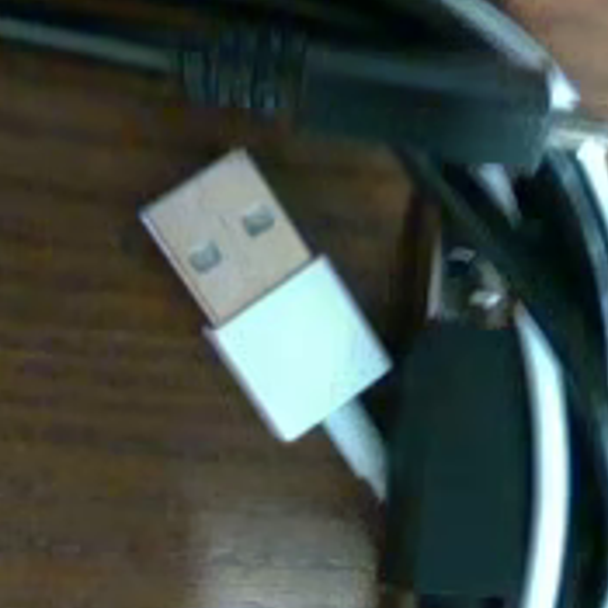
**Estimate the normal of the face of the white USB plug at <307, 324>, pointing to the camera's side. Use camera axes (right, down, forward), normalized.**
[0.24, 0.01, -0.97]

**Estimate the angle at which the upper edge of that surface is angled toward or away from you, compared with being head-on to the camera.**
1° toward

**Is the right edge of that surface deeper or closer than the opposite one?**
Deeper

